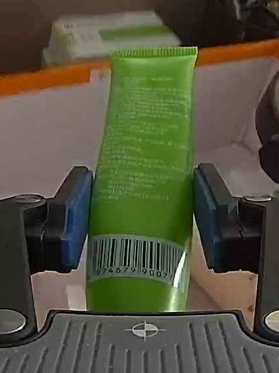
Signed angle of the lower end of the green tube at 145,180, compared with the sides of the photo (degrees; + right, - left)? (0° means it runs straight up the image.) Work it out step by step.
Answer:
Ends: lower 135,316; upper 154,43
Result: -4
